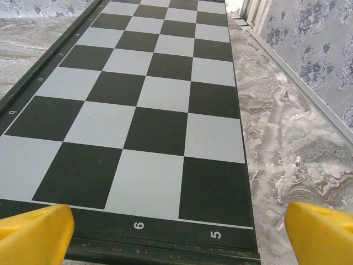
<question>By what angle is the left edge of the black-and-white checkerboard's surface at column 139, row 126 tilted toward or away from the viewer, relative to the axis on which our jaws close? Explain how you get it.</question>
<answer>Normal (right, down, forward): (0.06, -0.64, -0.77)
Line between the fingertips: (1.00, -0.02, -0.01)
Result: 5° toward the viewer</answer>
